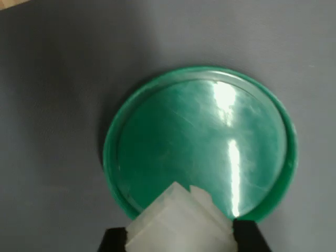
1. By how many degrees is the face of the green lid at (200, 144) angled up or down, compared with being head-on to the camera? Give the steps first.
Normal (right, down, forward): [0.02, 0.31, -0.95]
Result: 22° down
